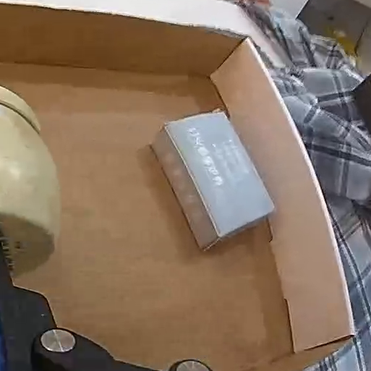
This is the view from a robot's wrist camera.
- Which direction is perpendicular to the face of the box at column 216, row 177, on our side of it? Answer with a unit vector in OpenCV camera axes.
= x=0.53, y=-0.41, z=-0.74
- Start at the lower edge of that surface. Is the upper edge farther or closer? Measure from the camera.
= Farther.
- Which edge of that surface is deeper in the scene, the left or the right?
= The right edge.
